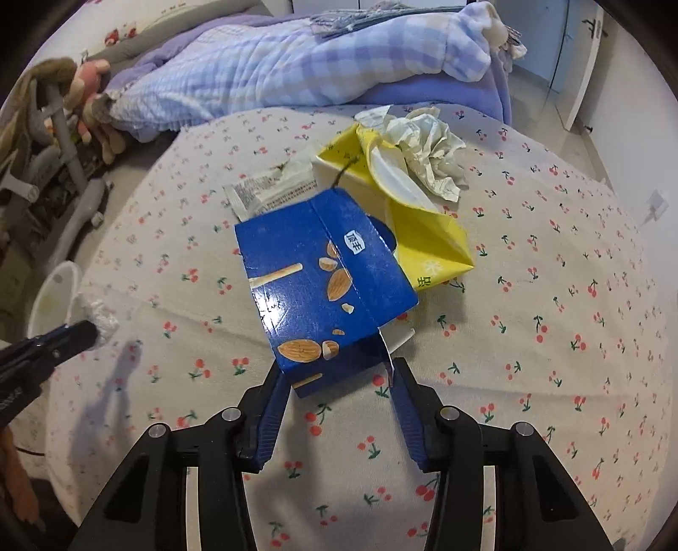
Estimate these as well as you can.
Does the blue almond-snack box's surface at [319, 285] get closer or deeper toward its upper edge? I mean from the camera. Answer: deeper
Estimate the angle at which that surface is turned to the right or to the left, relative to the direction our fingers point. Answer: to the left by 3°
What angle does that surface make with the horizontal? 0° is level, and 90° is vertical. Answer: 2°
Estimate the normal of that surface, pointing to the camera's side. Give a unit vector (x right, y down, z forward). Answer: (-0.05, -0.48, -0.88)
